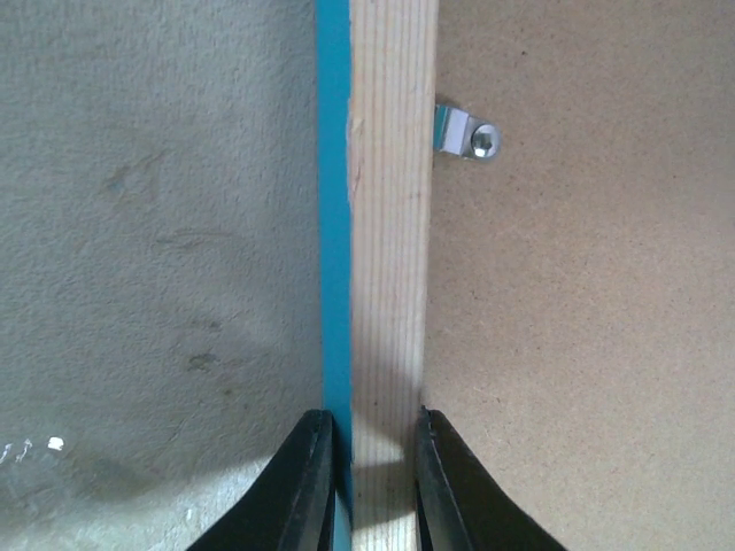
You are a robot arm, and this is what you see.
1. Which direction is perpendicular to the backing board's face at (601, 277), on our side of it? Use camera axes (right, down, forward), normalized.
[0.36, 0.23, -0.90]
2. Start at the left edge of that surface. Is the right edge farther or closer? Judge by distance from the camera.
Farther
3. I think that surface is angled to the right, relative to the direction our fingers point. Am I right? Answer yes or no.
Yes
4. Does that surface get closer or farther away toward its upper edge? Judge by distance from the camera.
Closer
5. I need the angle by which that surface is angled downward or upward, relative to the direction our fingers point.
Up by 11°
